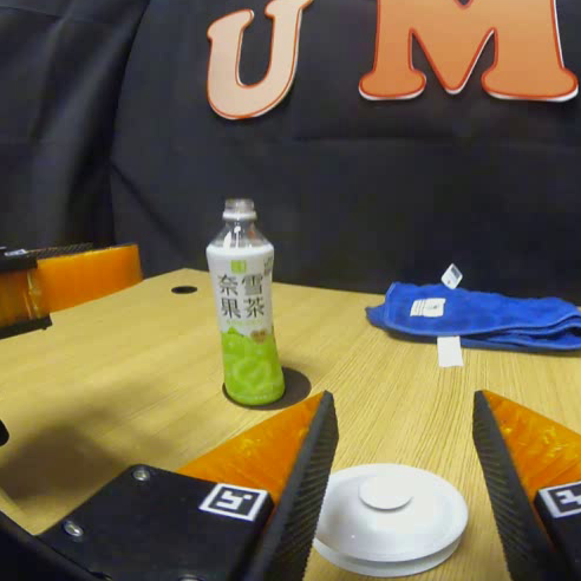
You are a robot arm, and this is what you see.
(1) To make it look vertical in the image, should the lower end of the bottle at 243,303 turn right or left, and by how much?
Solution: Turn it left by 4 degrees.
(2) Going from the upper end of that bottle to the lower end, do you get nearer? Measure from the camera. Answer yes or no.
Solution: No.
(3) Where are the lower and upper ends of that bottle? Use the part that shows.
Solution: 255,407 and 241,198
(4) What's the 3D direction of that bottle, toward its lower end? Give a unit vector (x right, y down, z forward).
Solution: [0.00, 0.94, 0.34]
